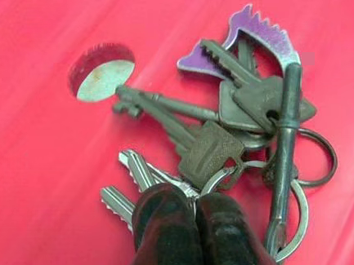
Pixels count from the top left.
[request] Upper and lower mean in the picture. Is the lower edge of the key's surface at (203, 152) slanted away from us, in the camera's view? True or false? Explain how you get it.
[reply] Normal (right, down, forward): (-0.22, -0.43, -0.87)
Result: false
